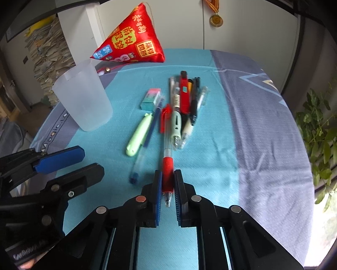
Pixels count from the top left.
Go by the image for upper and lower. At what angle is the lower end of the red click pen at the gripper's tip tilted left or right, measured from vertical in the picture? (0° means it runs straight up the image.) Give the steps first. Ends: lower [169, 206]; upper [165, 104]
Result: Right by 2°
